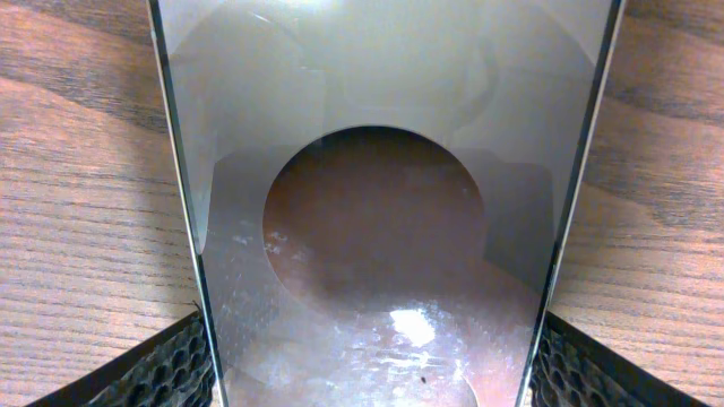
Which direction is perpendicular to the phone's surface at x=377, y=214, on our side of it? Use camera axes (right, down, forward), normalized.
(0.00, 0.37, -0.93)
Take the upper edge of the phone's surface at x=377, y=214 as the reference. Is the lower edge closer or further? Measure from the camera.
further
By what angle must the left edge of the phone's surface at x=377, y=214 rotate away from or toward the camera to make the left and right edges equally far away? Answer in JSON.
{"turn": "away", "degrees": 2}
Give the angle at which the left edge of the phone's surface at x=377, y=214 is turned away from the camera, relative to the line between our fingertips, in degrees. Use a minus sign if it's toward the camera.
0
